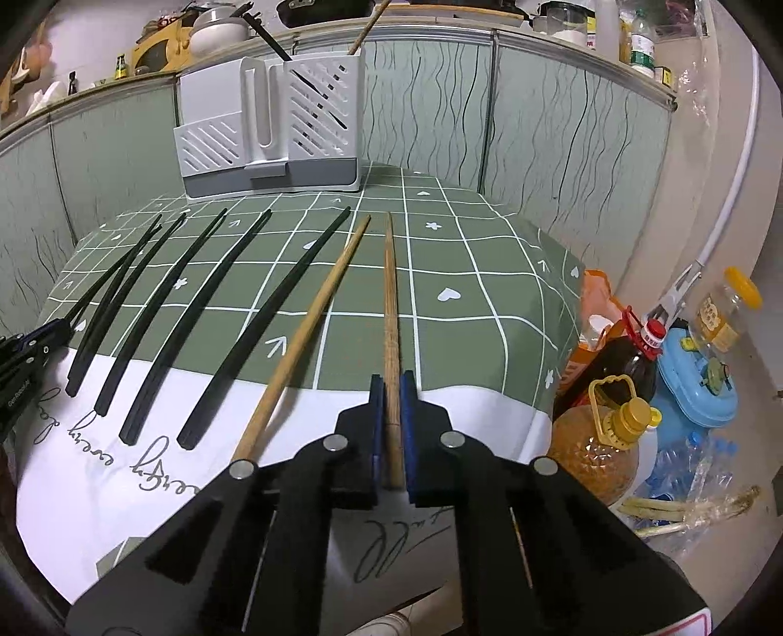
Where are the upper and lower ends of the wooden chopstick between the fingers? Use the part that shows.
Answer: (389,212) and (394,489)
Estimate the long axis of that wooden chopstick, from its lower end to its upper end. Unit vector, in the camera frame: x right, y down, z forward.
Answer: (-0.01, -0.64, 0.77)
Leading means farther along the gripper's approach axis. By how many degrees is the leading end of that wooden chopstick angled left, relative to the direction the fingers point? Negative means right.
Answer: 0
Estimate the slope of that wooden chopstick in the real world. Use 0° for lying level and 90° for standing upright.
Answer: 2 degrees
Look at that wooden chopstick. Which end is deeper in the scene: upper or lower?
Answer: The upper end
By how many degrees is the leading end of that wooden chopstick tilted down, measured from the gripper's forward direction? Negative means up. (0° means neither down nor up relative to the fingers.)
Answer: -24
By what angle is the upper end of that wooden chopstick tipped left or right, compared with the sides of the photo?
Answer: Left by 1 degree
